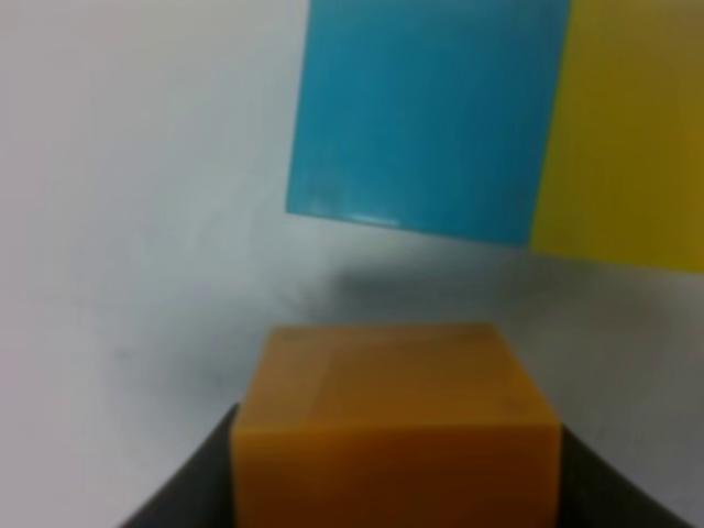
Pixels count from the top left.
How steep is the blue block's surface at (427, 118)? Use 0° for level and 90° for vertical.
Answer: 1°
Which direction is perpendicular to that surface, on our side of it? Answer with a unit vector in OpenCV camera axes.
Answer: x=-0.12, y=0.11, z=-0.99
